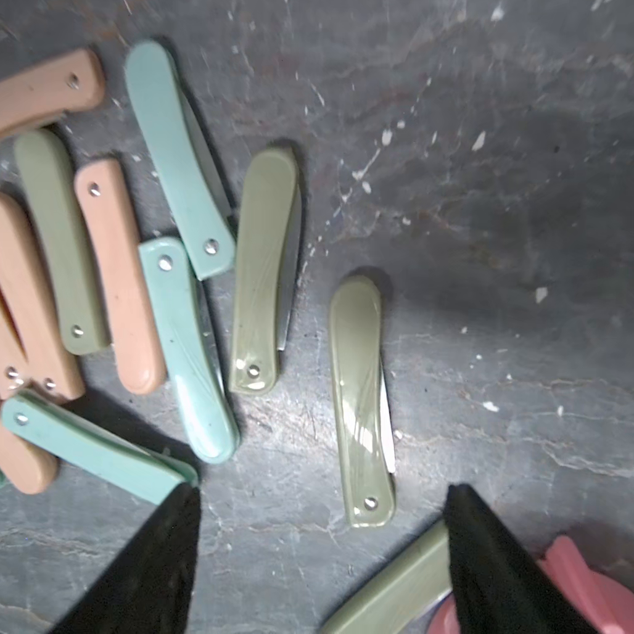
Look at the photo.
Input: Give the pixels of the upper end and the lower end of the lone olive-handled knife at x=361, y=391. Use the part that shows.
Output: x=354, y=275 and x=370, y=527
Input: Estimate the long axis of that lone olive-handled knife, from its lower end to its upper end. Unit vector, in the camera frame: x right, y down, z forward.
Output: (-0.07, -0.98, -0.16)
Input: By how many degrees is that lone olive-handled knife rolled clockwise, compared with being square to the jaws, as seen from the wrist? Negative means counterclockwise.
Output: -5
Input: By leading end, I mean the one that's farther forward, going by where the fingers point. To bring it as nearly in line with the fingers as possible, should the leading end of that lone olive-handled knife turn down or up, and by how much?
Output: turn it down by 66°
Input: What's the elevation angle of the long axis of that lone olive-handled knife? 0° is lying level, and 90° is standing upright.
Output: 1°
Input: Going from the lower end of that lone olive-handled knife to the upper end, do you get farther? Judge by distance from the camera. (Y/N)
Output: N
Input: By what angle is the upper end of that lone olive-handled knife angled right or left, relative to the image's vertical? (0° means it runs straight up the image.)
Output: left by 4°
